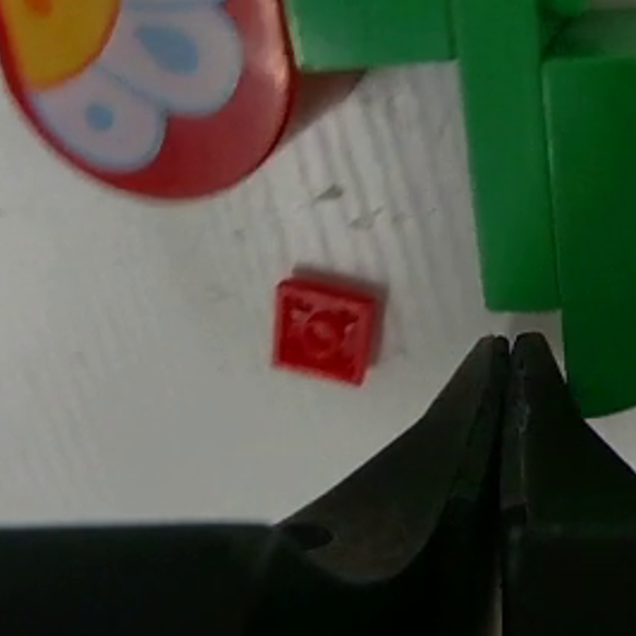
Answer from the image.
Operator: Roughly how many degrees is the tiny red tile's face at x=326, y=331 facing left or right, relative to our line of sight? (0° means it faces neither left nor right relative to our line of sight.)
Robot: Left by 23°
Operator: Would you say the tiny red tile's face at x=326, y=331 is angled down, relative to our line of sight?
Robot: Yes
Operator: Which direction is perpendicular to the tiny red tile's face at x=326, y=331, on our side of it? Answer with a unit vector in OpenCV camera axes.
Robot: (-0.37, 0.39, -0.84)
